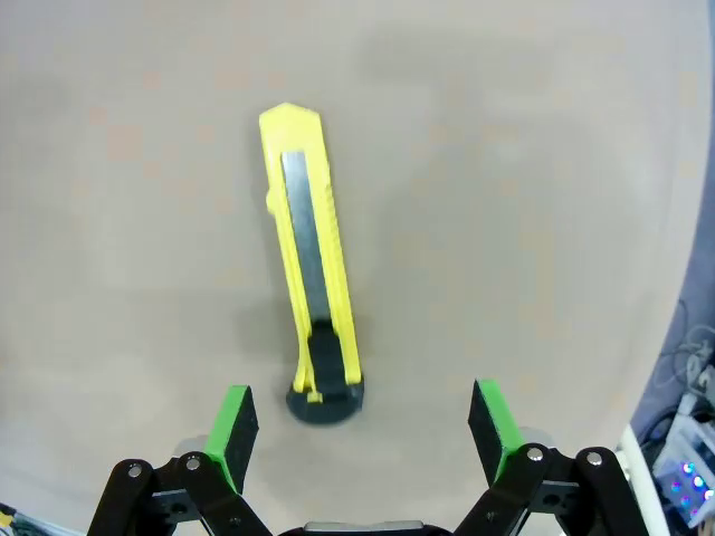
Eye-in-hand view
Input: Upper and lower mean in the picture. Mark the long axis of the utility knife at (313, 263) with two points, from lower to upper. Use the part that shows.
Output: (341, 422) and (290, 103)
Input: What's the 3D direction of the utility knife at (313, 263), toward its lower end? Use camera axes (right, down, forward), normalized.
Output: [0.12, 0.94, 0.31]
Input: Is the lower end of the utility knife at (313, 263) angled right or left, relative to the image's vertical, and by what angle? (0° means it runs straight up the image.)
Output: 9 degrees right.
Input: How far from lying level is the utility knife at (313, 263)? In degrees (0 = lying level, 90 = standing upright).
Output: 3 degrees.
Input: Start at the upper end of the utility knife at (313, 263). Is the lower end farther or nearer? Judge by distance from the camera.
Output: Farther.
